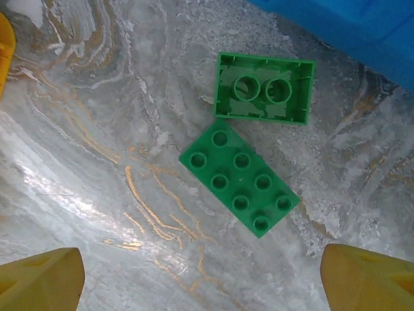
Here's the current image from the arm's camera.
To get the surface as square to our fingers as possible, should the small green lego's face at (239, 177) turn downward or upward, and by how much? turn it 18 deg down
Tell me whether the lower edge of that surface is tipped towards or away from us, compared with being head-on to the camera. away
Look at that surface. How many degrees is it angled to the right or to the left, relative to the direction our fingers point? 0 deg
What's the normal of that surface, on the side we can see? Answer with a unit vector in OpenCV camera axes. (0.02, 0.15, -0.99)
